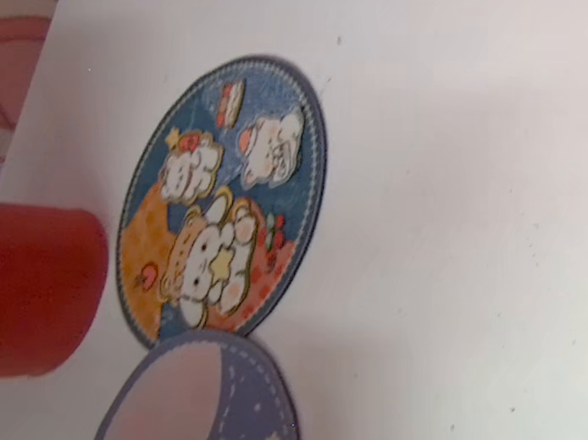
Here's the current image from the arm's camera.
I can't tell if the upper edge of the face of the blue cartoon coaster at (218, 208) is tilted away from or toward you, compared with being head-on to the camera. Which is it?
Away from me

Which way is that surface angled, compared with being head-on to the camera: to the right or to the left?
To the left

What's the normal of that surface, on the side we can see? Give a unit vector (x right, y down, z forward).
(-0.82, -0.17, -0.55)

